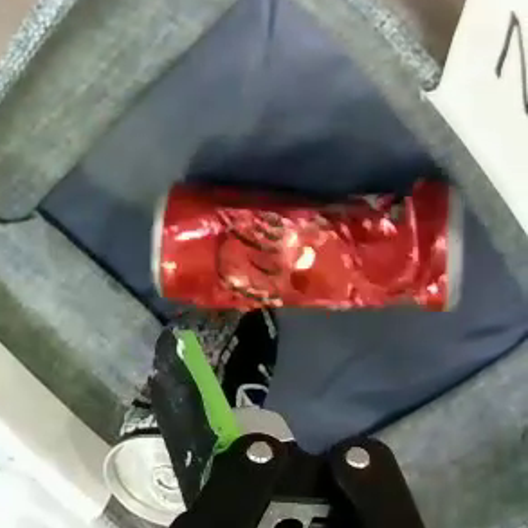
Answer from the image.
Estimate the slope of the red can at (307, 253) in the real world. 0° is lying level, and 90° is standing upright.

5 deg

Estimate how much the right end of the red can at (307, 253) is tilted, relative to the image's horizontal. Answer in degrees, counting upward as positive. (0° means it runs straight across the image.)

0

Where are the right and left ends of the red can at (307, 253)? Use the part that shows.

(461, 250) and (152, 253)

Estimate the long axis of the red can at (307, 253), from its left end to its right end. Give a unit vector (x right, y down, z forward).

x=1.00, y=0.00, z=-0.01

